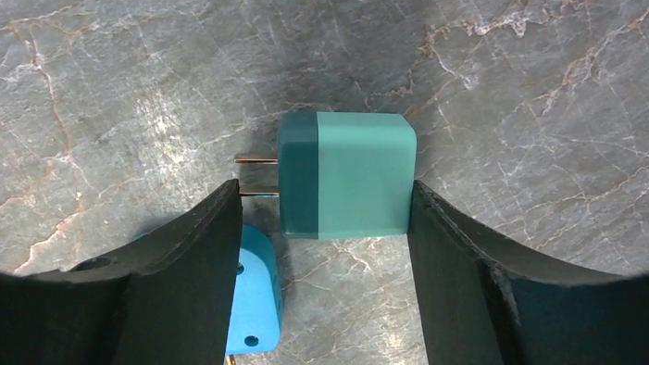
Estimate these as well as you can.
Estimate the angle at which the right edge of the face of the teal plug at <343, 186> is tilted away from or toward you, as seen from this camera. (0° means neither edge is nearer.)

away from me by 5°

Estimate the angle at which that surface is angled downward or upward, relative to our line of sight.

downward by 21°

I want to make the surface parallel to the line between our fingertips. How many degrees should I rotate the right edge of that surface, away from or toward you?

turn it toward me by 3°

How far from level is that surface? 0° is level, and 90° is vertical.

4°

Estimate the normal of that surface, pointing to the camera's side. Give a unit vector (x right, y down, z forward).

[0.03, 0.35, -0.94]

